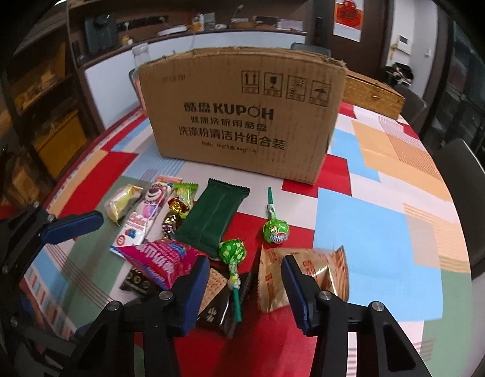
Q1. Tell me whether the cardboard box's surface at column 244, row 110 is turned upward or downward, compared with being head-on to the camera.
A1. Downward

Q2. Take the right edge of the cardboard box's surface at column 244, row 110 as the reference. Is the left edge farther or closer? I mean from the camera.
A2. Farther

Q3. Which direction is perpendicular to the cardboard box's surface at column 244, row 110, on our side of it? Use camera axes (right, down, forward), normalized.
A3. (-0.31, 0.71, -0.63)

